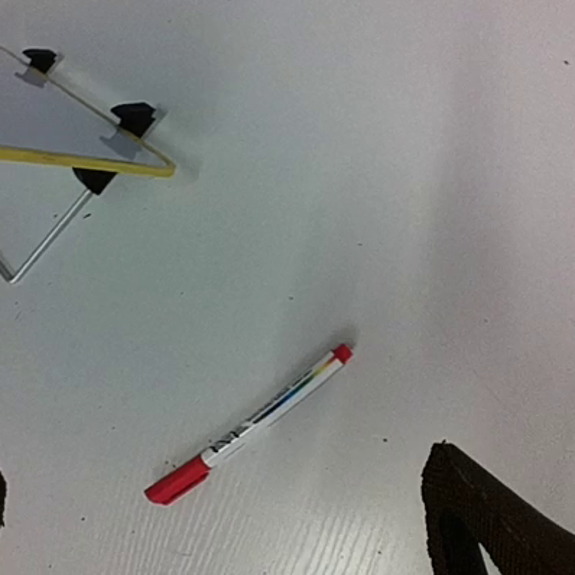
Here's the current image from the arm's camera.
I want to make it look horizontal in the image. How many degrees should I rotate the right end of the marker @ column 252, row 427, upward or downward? turn it down by 38°
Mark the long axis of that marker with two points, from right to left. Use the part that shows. column 349, row 347 and column 150, row 501
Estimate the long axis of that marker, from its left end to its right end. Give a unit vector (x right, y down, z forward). [0.75, -0.66, -0.01]
